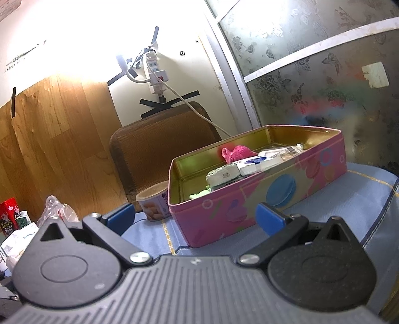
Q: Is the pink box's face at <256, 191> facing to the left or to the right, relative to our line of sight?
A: Right.
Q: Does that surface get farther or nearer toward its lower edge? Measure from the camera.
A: Farther.
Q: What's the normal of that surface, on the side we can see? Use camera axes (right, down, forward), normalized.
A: [0.12, 0.20, -0.97]
